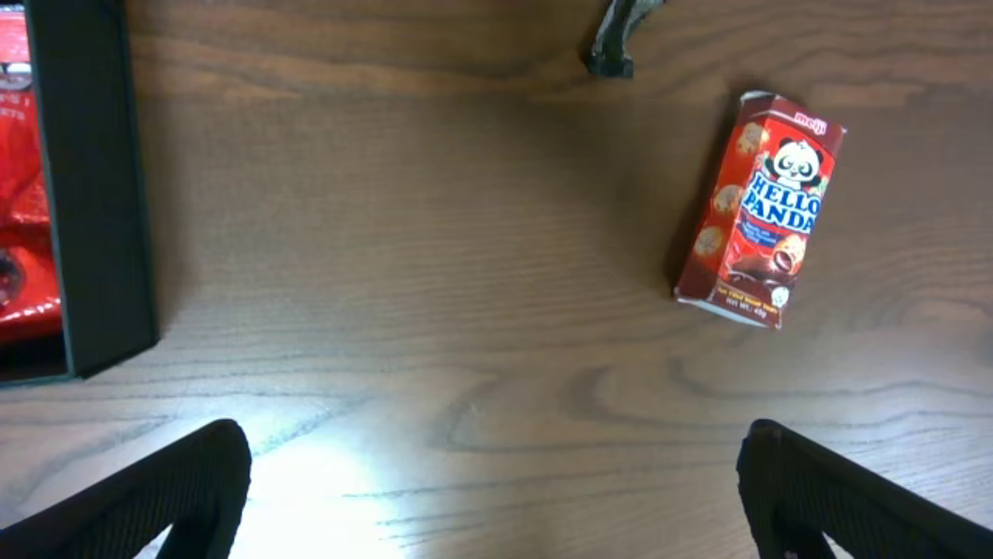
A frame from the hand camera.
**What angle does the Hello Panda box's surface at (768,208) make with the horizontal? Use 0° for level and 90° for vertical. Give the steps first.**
Normal (right, down, forward): x=0.07, y=0.00, z=-1.00
Up: x=0.26, y=0.04, z=-0.97
Result: 11°

